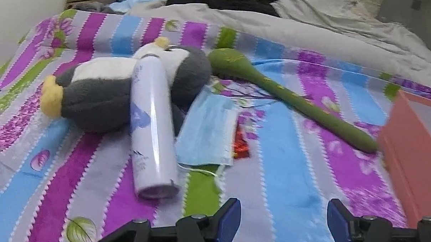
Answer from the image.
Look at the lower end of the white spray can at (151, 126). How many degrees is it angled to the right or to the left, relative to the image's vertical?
To the right by 3°

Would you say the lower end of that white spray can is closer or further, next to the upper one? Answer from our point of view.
Closer

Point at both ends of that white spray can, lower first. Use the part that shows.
(159, 198) and (150, 54)

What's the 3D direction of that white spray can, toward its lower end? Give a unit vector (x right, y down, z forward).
[0.17, 0.84, -0.51]

